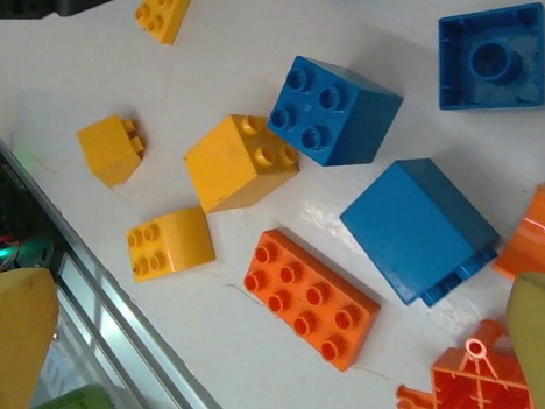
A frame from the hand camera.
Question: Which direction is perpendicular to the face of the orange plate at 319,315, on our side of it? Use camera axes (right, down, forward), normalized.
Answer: x=-0.61, y=0.07, z=-0.79

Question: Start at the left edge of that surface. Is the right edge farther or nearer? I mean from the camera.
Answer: Nearer.

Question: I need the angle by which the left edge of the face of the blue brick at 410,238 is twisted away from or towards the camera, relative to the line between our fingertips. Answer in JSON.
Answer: {"direction": "away", "degrees": 37}

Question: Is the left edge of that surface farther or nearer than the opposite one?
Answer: Farther.

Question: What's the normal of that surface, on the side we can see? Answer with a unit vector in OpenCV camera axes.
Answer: x=-0.62, y=0.10, z=-0.78

